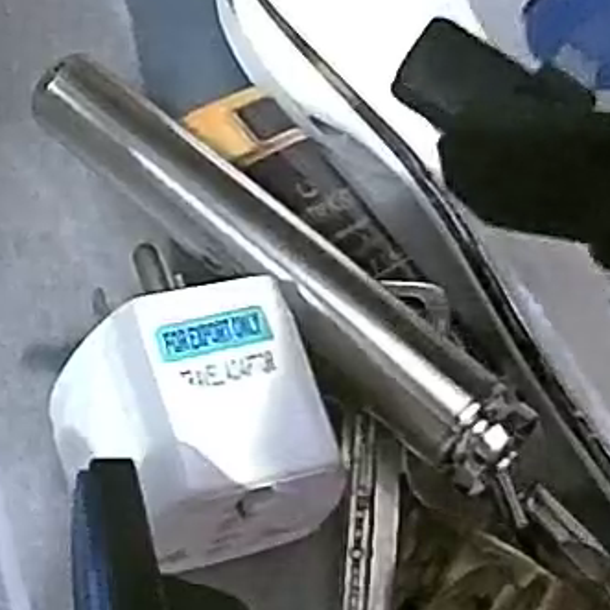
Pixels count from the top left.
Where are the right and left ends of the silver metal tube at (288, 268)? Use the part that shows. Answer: (522, 471) and (48, 70)
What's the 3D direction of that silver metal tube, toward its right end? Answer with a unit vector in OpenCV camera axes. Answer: [0.70, 0.60, -0.38]
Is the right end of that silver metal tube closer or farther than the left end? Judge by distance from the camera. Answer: Closer
